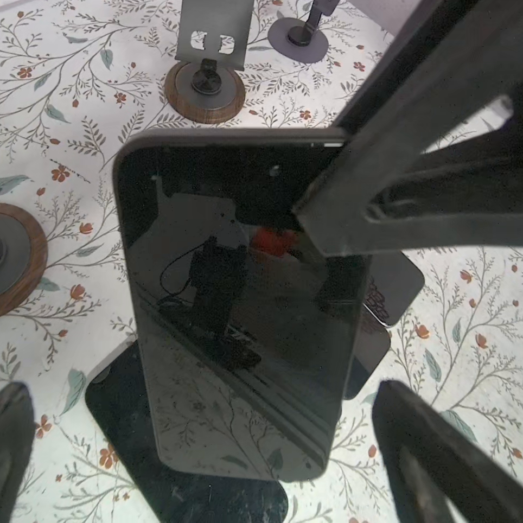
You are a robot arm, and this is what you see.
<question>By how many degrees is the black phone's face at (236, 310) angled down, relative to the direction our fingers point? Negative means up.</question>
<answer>1</answer>
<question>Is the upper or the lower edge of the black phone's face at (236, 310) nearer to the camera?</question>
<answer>Upper</answer>
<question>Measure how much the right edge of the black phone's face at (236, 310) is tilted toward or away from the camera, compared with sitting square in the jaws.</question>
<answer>Toward by 7 deg</answer>
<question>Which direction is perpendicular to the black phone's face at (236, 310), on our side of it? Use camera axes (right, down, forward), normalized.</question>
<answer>[0.01, 0.60, -0.80]</answer>
